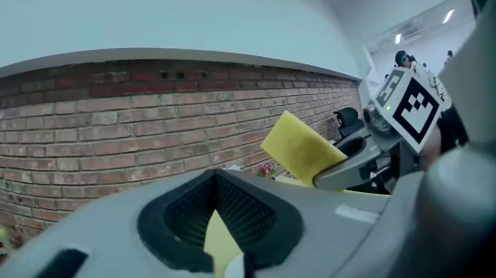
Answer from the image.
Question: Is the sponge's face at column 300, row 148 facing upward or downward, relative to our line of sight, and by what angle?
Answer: 7 degrees downward

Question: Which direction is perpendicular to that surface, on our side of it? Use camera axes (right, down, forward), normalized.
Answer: [-0.26, 0.06, -0.96]

